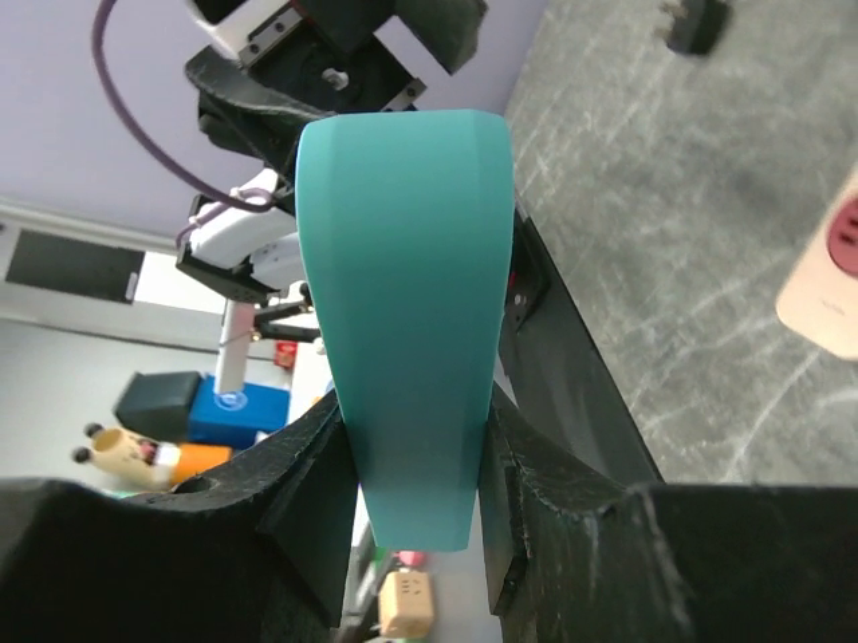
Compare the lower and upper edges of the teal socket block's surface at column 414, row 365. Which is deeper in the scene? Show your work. Normal (right, down, forward): x=0.01, y=0.72, z=-0.70
Result: lower
